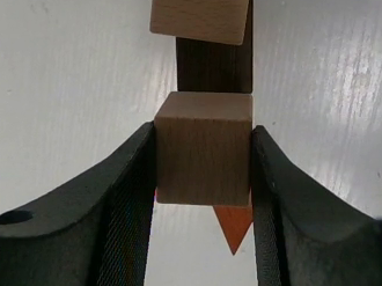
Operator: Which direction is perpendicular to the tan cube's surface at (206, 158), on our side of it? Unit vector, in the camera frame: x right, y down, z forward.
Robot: x=-0.07, y=0.31, z=-0.95
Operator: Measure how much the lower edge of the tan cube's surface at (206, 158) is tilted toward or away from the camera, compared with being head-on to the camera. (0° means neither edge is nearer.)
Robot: away by 20°
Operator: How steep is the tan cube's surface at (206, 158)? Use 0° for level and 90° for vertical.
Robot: 4°
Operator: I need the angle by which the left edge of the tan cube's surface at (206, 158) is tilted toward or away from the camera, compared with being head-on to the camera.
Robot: away by 2°
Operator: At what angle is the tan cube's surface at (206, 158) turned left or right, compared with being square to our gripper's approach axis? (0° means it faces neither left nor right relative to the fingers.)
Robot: 0°
